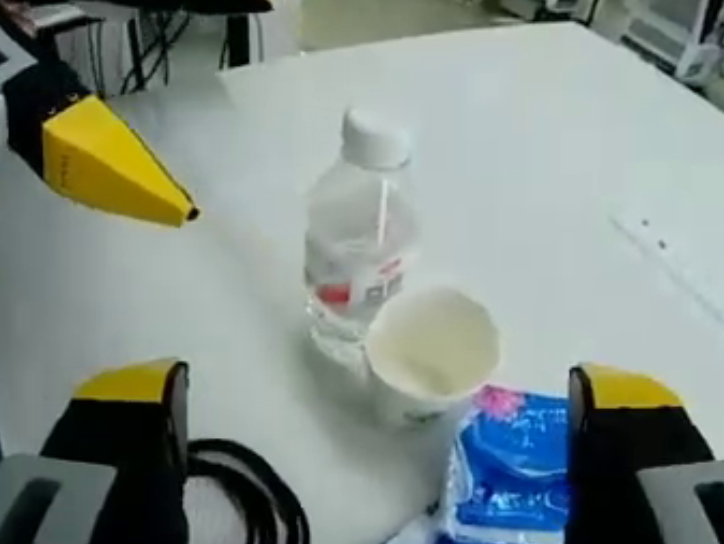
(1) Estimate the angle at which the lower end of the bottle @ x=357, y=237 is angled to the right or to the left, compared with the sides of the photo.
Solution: left by 12 degrees
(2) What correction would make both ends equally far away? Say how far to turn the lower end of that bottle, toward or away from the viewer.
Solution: turn it toward the viewer by 39 degrees
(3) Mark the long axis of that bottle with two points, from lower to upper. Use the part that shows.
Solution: x=331, y=361 and x=383, y=113
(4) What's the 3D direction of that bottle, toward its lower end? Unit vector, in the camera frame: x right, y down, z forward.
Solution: x=-0.17, y=0.75, z=0.64
